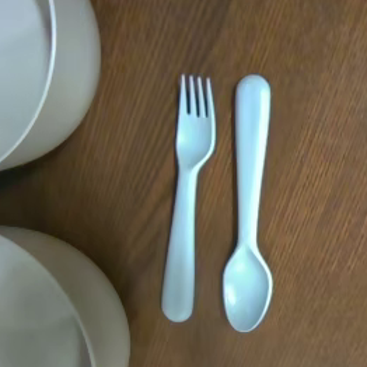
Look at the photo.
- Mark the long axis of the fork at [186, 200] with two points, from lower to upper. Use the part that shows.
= [172, 321] and [202, 78]
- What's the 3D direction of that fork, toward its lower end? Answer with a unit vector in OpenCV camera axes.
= (-0.13, 0.99, 0.11)
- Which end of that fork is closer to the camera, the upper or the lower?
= upper
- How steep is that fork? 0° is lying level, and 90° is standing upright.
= 1 deg
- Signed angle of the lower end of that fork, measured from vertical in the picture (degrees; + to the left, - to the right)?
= 7
